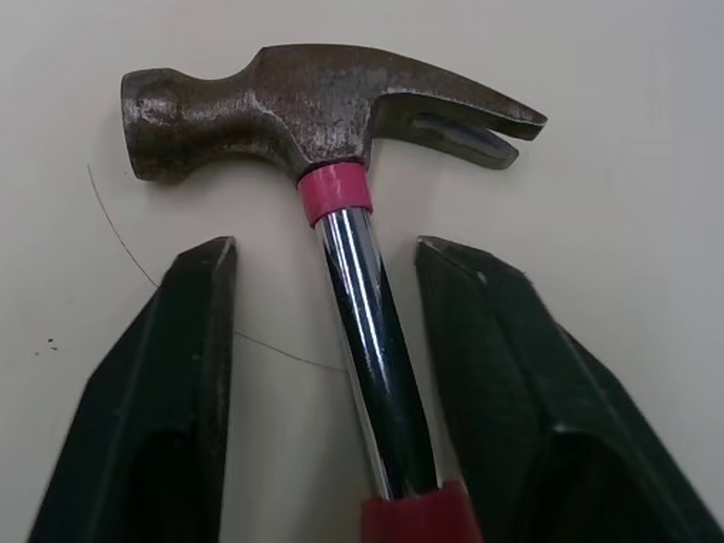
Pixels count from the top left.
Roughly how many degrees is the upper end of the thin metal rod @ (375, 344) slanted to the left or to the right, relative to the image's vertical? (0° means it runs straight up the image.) 13 deg left.
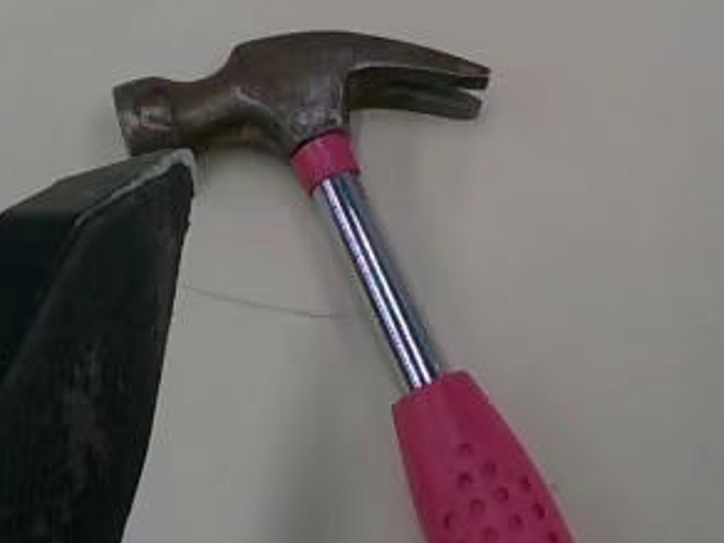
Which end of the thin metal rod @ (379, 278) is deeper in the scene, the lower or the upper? Upper.
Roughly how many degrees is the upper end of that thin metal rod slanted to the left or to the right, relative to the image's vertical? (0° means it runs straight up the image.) 24 deg left.
